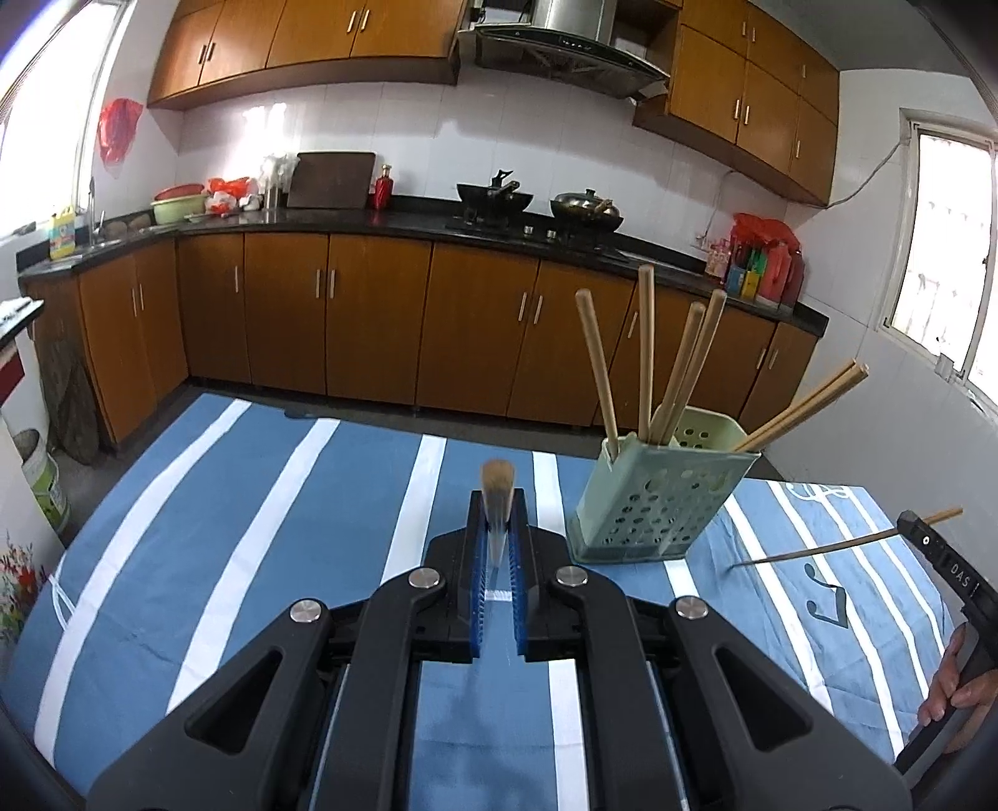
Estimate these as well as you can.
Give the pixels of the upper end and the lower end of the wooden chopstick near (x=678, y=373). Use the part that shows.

(x=701, y=303) and (x=650, y=442)

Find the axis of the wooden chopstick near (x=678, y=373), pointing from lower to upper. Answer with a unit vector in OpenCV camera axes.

x=-0.10, y=-0.60, z=-0.80

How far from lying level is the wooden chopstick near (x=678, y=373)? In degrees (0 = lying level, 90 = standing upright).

62°.

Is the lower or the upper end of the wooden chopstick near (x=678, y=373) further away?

Lower.

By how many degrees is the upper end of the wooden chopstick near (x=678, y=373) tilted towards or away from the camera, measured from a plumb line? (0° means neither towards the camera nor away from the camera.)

Towards by 28°.

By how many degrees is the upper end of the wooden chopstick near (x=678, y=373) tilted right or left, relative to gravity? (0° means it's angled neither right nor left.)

Left by 2°.

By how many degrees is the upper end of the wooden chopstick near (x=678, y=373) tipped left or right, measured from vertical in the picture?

Right by 20°.

